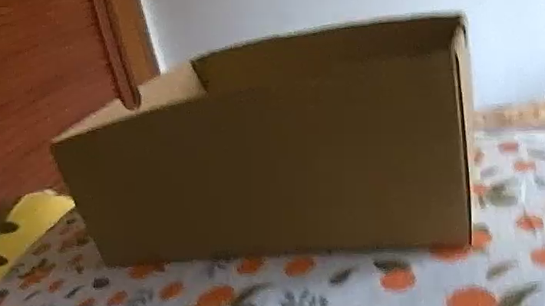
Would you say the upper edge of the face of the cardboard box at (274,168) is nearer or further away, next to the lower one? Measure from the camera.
Nearer.
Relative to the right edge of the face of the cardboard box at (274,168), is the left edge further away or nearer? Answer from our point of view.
Further away.
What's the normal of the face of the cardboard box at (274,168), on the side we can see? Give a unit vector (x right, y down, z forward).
(-0.34, 0.43, -0.84)
